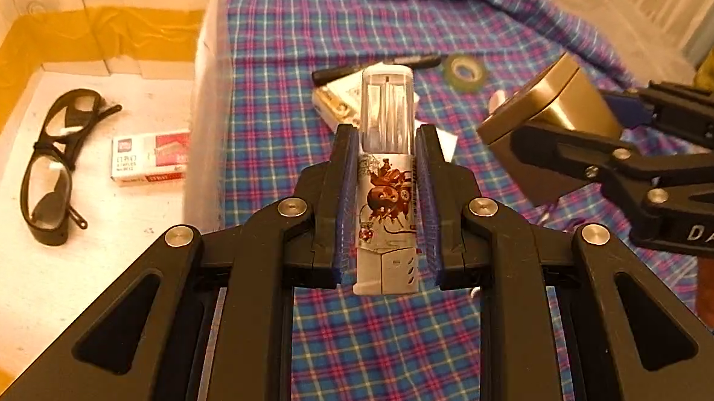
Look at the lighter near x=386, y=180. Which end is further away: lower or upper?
Upper
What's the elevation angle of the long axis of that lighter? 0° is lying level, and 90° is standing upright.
15°
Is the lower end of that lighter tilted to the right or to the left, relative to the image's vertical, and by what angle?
0°
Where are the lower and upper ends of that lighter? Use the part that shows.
x=386, y=295 and x=387, y=64
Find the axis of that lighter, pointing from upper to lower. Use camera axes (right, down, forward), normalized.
(-0.03, 0.98, -0.18)
